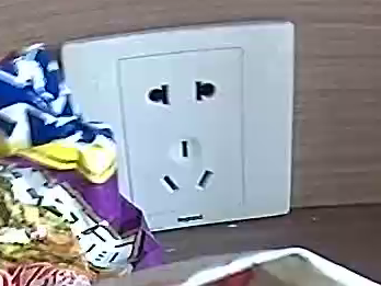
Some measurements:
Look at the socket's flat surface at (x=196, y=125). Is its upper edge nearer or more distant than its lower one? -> Nearer
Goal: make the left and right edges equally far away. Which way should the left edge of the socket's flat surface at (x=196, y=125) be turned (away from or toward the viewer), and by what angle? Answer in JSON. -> {"turn": "away", "degrees": 7}
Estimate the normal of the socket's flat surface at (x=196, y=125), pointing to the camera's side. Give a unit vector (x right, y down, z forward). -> (0.12, 0.30, -0.95)
